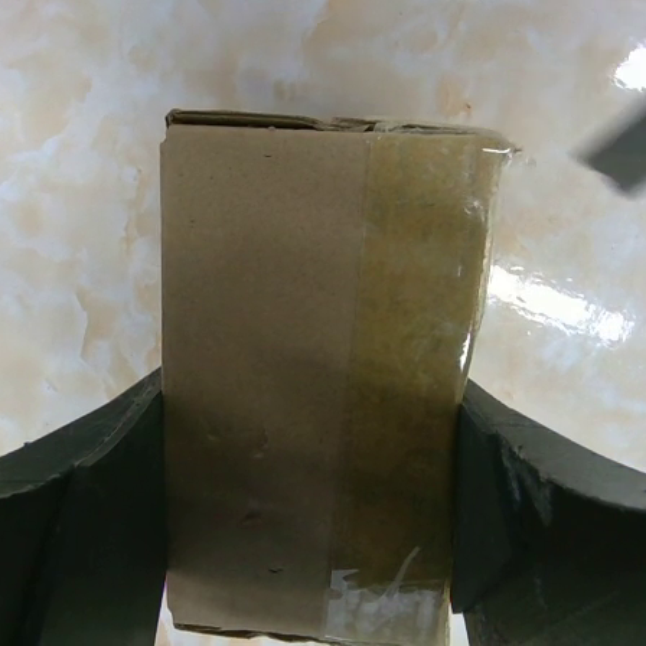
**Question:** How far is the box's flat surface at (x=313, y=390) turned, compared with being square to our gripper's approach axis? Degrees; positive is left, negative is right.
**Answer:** 5

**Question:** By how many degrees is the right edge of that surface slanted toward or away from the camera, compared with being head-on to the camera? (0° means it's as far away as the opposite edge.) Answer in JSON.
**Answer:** {"direction": "toward", "degrees": 4}

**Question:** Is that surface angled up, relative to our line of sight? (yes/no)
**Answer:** No

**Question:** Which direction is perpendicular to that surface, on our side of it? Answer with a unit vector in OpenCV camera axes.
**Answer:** (-0.05, 0.23, -0.97)

